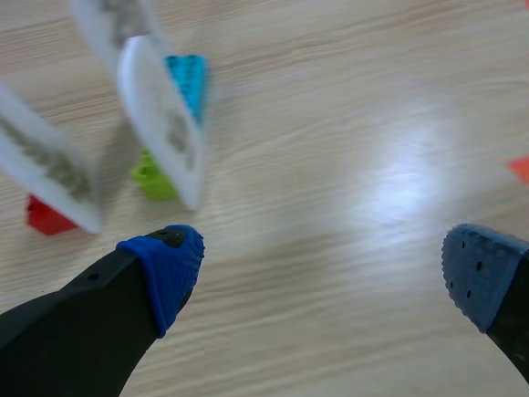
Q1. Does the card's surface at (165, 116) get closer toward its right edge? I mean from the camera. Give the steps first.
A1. Normal (right, down, forward): x=0.98, y=-0.09, z=-0.20
Result: Nope

